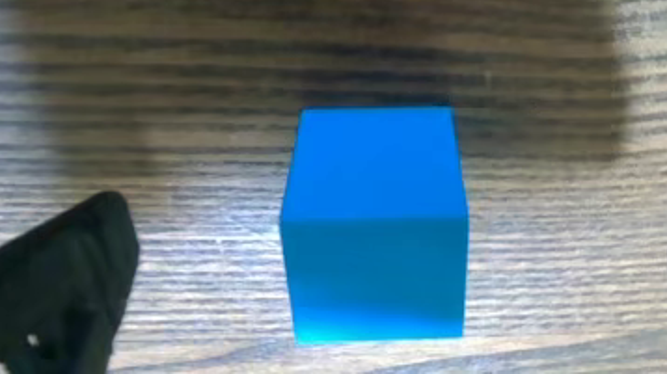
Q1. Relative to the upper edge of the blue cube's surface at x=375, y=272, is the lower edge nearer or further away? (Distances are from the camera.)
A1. further away

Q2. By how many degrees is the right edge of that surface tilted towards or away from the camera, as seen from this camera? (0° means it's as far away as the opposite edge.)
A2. 1 deg towards the camera

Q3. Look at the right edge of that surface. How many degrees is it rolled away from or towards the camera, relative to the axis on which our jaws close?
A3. 2 deg away from the camera

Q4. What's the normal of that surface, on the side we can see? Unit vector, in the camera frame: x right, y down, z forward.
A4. (-0.07, 0.63, -0.78)

